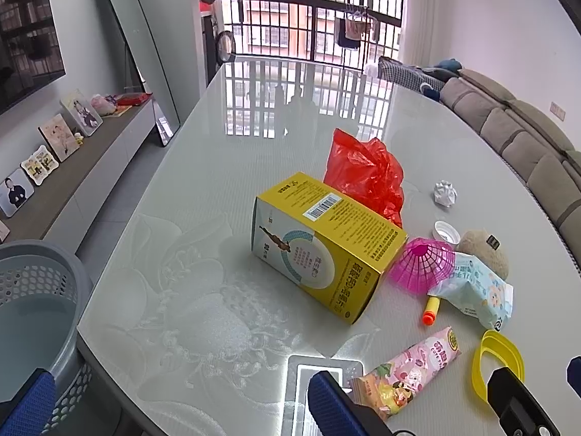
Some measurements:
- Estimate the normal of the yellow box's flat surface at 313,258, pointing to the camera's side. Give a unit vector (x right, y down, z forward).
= x=-0.58, y=0.41, z=-0.70
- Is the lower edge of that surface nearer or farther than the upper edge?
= farther
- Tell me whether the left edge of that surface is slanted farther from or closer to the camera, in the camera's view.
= farther
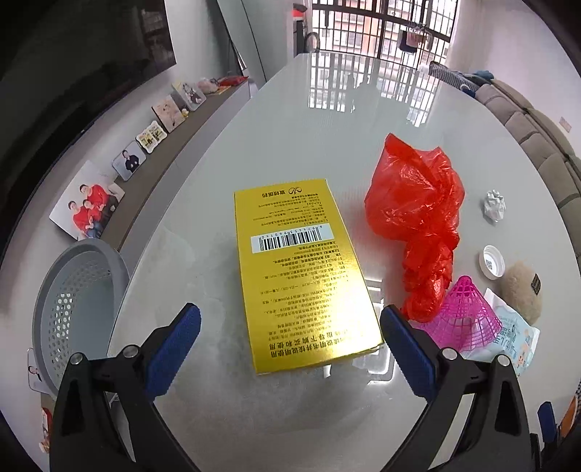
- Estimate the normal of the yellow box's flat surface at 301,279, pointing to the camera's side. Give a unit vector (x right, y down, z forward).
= x=-0.02, y=-0.54, z=-0.84
